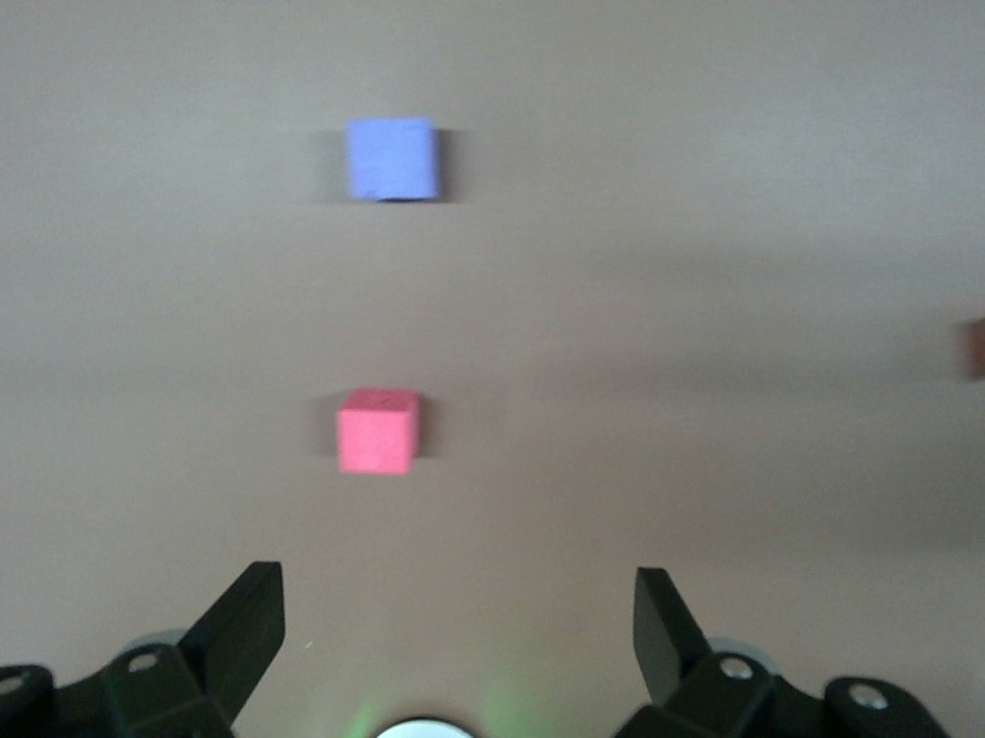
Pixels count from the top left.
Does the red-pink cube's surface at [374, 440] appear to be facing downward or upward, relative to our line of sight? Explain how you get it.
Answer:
Normal (right, down, forward): x=-0.01, y=0.27, z=-0.96
Result: Down.
